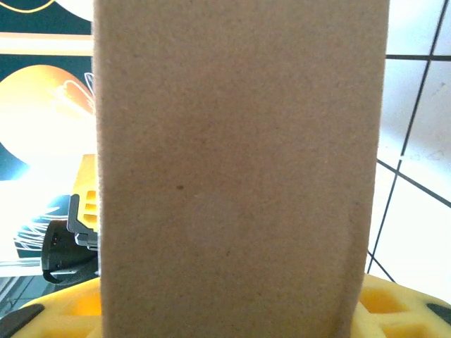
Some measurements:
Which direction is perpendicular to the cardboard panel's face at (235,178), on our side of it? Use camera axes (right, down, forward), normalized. (0.08, 0.16, -0.98)
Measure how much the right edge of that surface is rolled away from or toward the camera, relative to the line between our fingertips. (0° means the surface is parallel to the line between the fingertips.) Away from the camera by 5°.
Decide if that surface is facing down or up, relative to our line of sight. Down.
